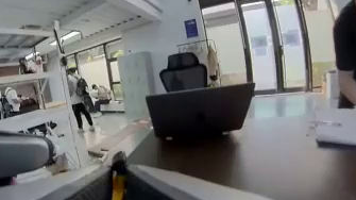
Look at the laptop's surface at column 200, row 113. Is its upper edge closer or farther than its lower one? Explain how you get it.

Normal (right, down, forward): [0.09, 0.73, -0.68]
Result: Closer.

